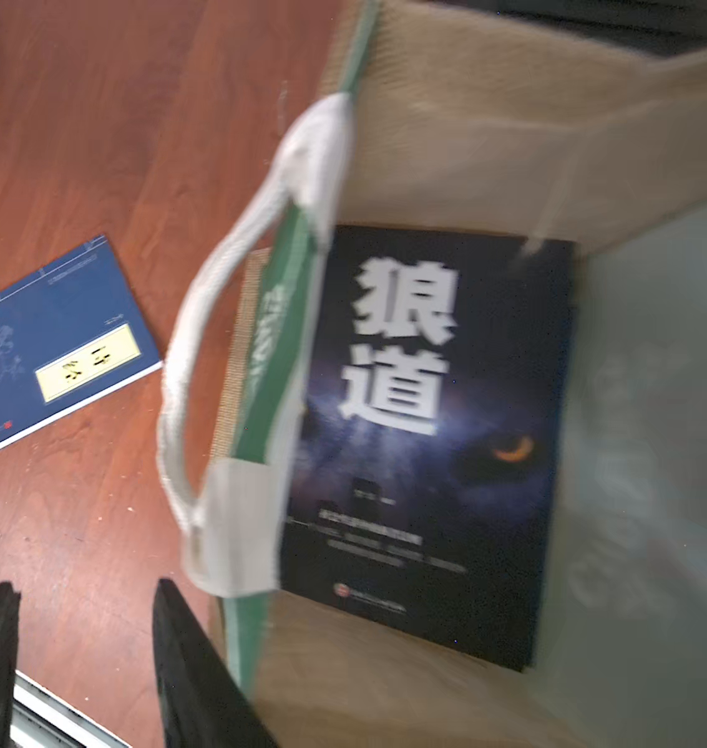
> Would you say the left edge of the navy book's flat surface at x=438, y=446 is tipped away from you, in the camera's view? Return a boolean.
False
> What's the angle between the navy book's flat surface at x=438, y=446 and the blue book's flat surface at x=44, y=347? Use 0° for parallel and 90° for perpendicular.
3°.
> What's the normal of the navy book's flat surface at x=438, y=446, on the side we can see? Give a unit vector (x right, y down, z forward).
x=0.29, y=-0.13, z=-0.95
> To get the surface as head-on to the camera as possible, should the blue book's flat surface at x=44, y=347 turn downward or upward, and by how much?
Turn it downward by 13°.
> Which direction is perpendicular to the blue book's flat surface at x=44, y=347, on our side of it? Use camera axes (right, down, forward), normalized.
x=0.32, y=-0.16, z=-0.93
